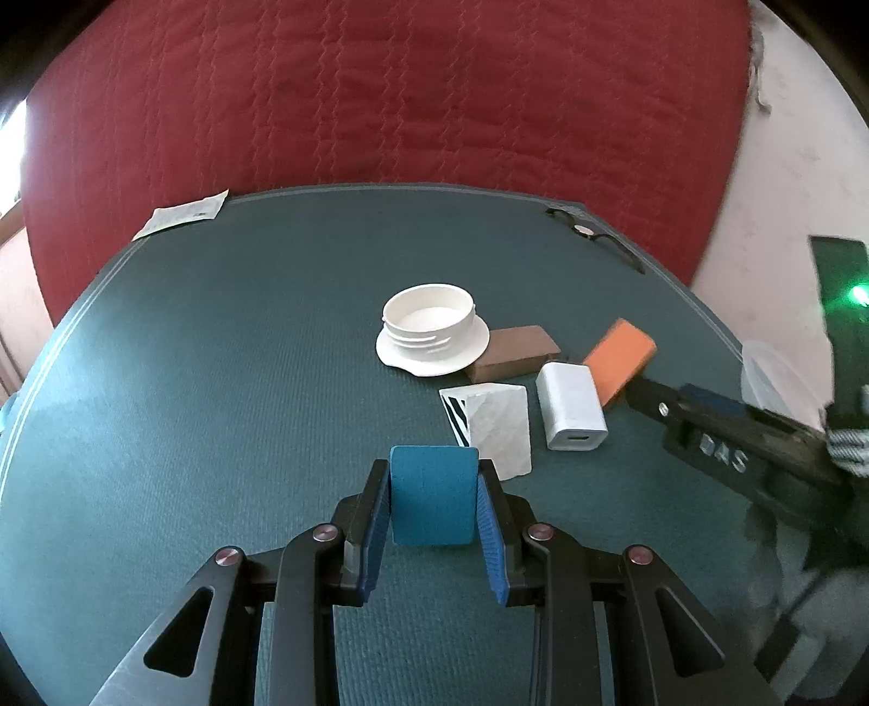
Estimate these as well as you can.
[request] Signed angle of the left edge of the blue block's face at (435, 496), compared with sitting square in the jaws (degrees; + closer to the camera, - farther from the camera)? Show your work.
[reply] Normal (right, down, forward): (0.06, -0.01, -1.00)
Line between the fingertips: (1.00, 0.01, 0.01)
Result: 3
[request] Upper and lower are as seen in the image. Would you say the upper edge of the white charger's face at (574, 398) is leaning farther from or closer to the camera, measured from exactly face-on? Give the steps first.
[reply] Normal (right, down, forward): (0.02, -0.69, -0.72)
Result: Farther.
